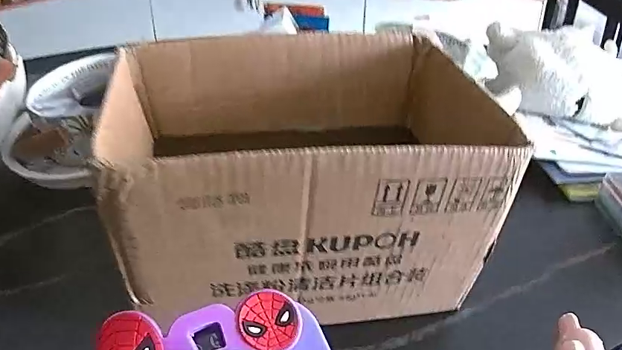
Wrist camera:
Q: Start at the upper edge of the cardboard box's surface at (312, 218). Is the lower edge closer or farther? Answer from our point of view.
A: farther
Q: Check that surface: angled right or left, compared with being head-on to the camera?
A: right
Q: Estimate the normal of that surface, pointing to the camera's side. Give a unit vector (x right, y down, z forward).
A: [0.18, 0.63, -0.75]
